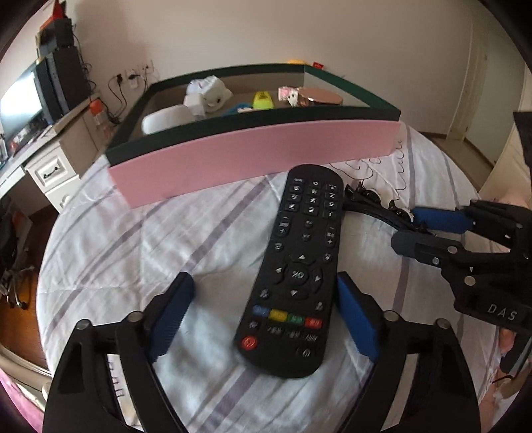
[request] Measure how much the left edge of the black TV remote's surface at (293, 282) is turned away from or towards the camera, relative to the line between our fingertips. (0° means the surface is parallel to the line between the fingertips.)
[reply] 3 deg away
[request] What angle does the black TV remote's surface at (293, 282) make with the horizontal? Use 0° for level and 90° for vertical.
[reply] 1 deg
